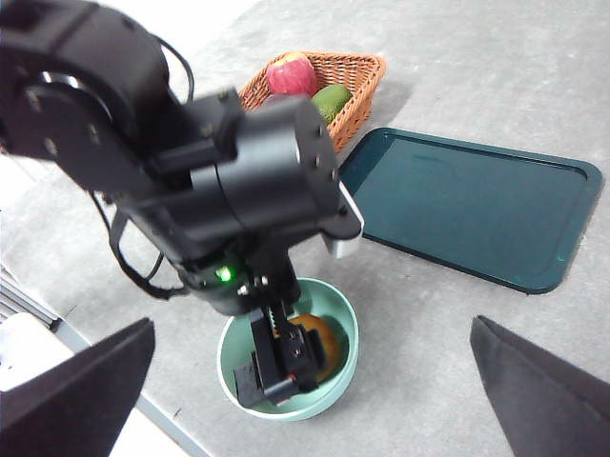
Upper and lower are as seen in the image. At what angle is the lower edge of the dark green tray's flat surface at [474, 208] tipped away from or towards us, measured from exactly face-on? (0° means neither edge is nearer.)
41 degrees towards
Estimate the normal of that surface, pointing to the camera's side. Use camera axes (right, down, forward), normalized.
x=-0.30, y=-0.62, z=-0.72
